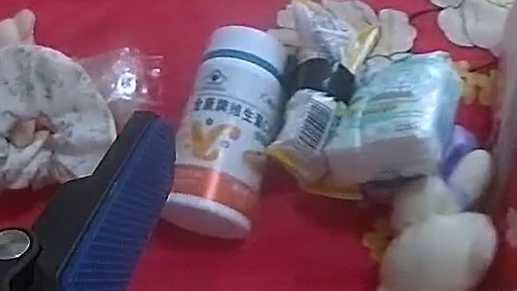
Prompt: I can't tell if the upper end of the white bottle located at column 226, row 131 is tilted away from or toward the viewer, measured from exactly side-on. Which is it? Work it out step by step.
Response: Ends: upper column 249, row 27; lower column 206, row 235
Axis, lower to upper (right, down, forward): [0.16, -0.90, 0.41]
Result: away

